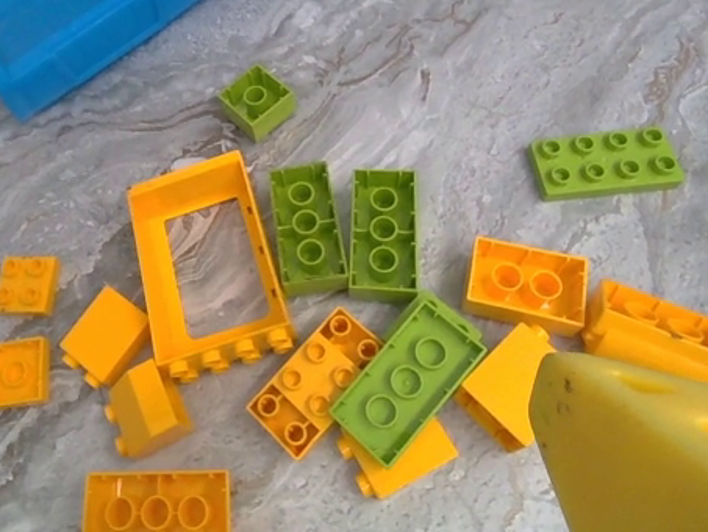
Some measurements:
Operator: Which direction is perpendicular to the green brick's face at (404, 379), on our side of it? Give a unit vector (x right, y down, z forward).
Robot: x=-0.08, y=-0.33, z=-0.94
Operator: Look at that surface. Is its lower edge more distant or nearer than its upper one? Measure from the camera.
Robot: Nearer.
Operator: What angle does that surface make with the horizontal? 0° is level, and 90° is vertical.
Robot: 5°.
